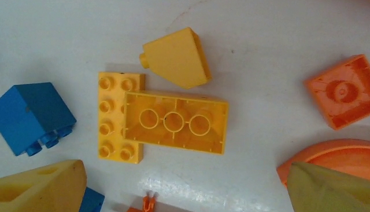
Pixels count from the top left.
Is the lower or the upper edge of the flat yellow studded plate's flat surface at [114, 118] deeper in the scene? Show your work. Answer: Normal (right, down, forward): (-0.22, 0.16, -0.96)
Result: the lower edge
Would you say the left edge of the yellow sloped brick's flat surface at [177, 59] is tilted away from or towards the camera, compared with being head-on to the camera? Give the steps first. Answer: Normal (right, down, forward): (-0.20, 0.17, -0.96)
Result: away from the camera
